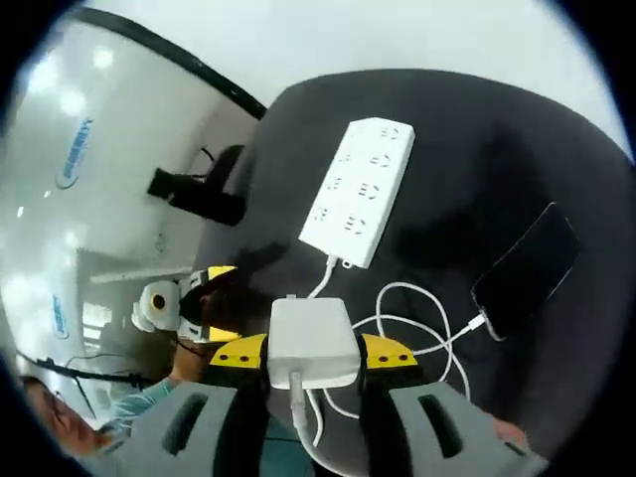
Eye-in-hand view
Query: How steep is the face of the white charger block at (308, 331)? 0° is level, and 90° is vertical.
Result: 59°.
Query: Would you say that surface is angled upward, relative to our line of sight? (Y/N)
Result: Y
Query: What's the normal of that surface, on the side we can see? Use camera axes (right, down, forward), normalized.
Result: [-0.01, -0.94, -0.35]
